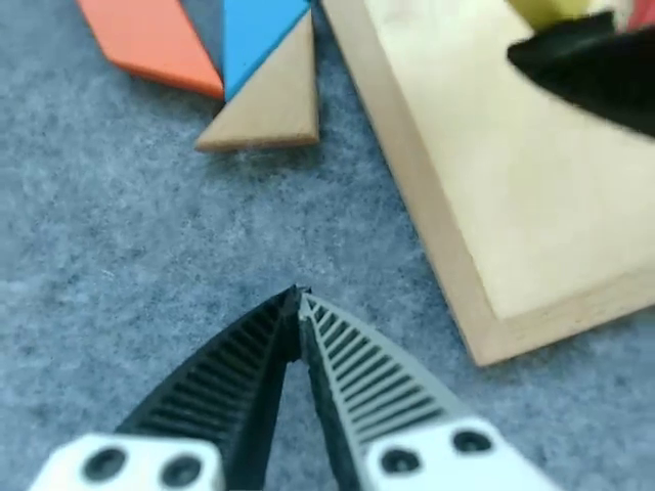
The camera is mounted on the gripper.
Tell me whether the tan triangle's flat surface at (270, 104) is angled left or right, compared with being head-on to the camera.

Left.

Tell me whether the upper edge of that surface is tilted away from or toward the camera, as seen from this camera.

Away.

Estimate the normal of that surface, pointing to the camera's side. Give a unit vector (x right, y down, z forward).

x=-0.12, y=-0.11, z=-0.99

